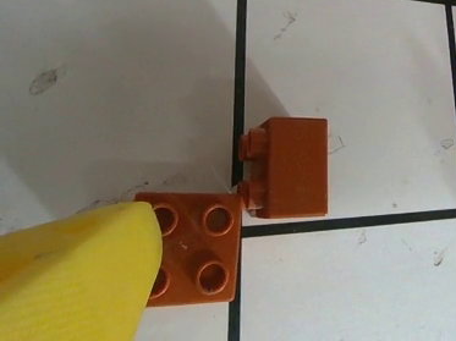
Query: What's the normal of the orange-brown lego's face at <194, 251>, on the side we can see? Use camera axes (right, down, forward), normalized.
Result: (0.15, -0.03, -0.99)
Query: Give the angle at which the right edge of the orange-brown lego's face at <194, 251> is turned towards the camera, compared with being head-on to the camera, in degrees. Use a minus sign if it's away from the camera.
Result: -6
